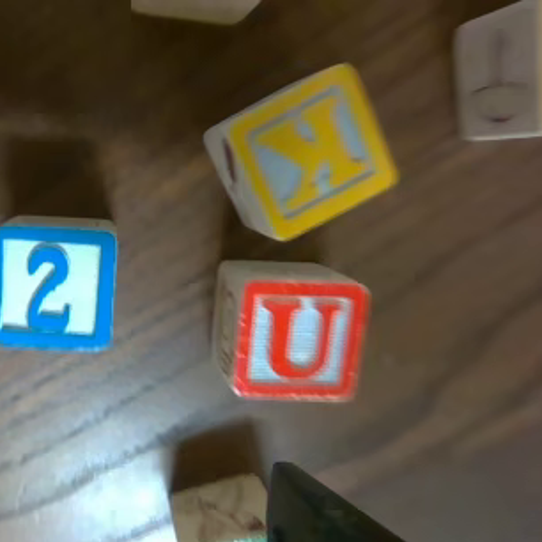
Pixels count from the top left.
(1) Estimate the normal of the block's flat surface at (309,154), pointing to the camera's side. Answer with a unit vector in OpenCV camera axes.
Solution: [0.28, 0.19, -0.94]
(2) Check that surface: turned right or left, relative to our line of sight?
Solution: right
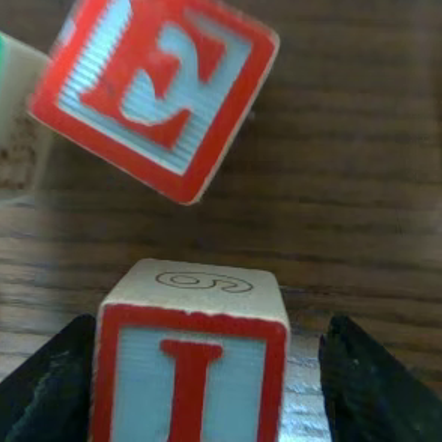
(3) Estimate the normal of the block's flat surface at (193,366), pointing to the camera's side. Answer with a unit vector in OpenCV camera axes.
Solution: [-0.02, 0.11, -0.99]
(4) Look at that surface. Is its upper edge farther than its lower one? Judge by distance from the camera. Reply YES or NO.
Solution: NO
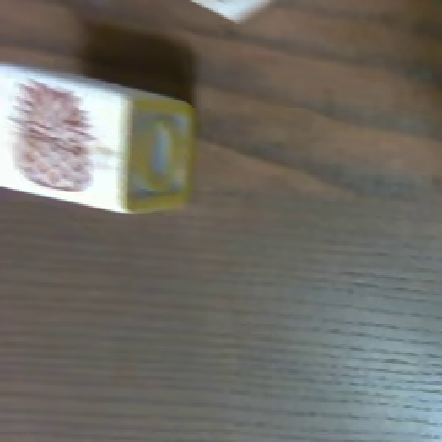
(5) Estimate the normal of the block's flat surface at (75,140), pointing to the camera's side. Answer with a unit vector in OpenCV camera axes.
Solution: [-0.43, 0.14, -0.89]
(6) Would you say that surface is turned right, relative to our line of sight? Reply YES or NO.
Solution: NO
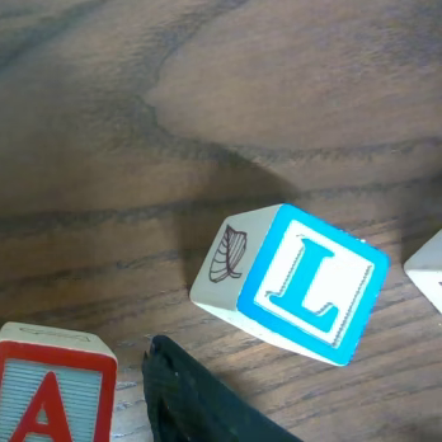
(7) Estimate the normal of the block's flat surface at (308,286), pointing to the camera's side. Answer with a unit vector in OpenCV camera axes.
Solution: [0.40, -0.10, -0.91]
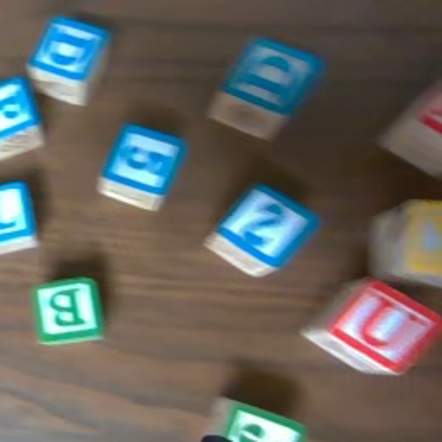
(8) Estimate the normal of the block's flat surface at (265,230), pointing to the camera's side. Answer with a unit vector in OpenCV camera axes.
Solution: [0.16, -0.24, -0.96]
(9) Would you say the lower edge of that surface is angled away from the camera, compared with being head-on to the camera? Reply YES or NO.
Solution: NO
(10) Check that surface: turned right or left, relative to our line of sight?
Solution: right
